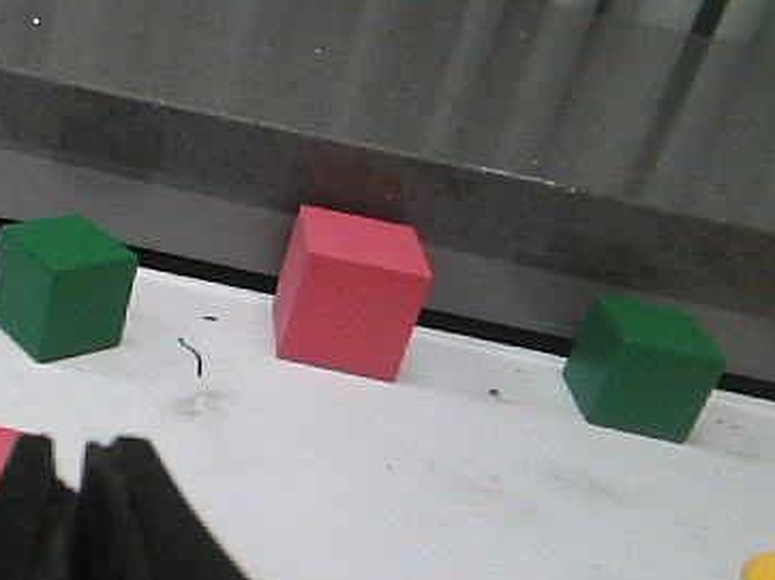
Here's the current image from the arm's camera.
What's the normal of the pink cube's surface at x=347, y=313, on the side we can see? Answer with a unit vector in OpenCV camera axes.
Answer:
[0.09, 0.45, -0.89]
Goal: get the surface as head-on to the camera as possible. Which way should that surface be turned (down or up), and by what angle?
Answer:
Turn it 28° up
